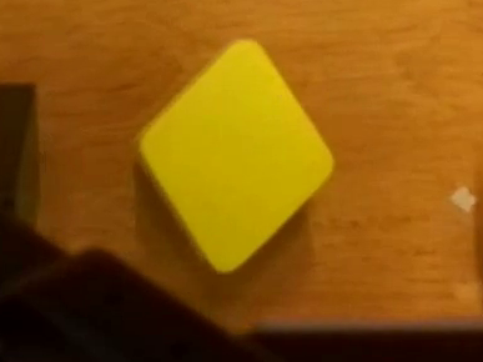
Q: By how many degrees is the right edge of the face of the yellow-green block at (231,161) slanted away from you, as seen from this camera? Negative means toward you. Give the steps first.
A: Normal (right, down, forward): [0.15, -0.01, -0.99]
Result: 8
